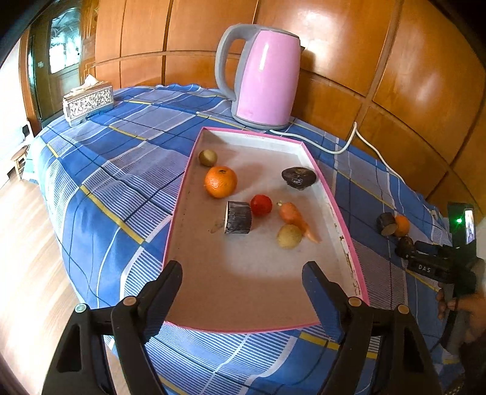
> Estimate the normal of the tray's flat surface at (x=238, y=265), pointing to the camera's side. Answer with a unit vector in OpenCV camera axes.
(0.16, -0.69, -0.70)
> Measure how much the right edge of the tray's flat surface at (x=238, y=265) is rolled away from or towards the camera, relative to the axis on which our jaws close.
Away from the camera by 8 degrees
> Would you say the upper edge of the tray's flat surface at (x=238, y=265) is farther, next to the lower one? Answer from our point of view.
Yes
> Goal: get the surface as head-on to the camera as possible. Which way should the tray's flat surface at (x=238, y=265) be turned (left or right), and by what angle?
Turn it left by 9 degrees
